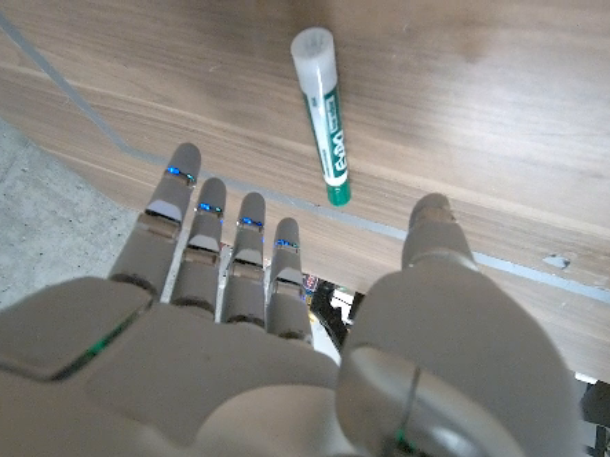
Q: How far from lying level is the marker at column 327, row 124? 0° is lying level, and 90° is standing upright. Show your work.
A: Ends: upper column 310, row 27; lower column 341, row 205
Axis, lower to upper (right, down, forward): x=-0.21, y=-0.44, z=-0.87
Up: x=-0.35, y=0.87, z=-0.34
Result: 1 deg
